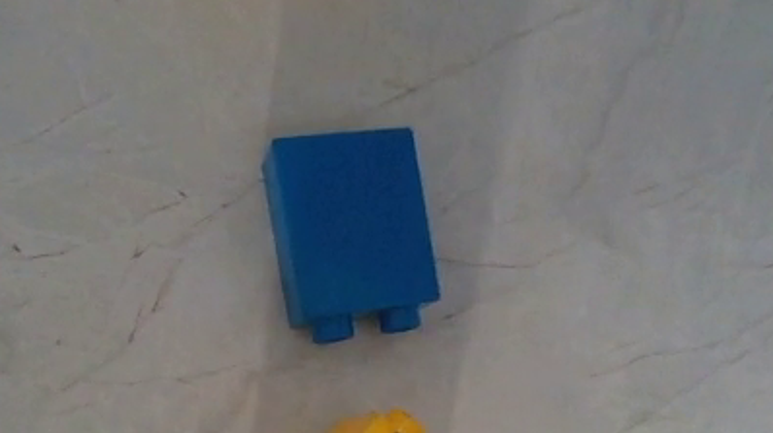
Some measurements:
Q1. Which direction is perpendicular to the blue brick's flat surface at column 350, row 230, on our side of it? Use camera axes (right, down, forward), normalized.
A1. (0.29, -0.26, -0.92)

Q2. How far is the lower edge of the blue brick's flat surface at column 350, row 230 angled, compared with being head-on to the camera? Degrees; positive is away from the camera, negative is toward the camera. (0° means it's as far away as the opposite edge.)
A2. -14

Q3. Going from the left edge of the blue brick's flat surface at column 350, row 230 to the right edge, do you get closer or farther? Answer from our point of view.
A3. Farther

